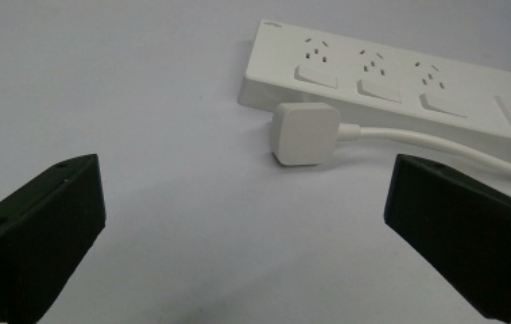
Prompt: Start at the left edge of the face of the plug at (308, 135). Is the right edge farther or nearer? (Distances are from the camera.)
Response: Farther

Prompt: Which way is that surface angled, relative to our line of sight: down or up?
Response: Down

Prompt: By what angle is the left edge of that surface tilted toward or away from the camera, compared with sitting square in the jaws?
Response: Toward the camera by 8°

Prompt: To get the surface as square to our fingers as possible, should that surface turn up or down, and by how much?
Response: Turn it up by 9°

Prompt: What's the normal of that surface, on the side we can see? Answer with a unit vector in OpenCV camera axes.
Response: x=0.22, y=0.44, z=-0.87

